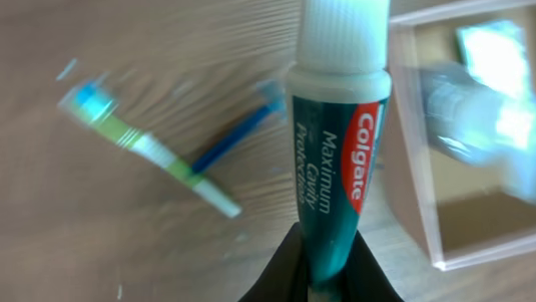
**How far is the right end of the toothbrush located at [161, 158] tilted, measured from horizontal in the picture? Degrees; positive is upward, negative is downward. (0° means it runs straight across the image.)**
-34

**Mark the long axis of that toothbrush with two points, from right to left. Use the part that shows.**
[240, 212] and [67, 94]

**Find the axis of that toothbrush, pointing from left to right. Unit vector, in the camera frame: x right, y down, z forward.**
[0.81, 0.58, 0.03]

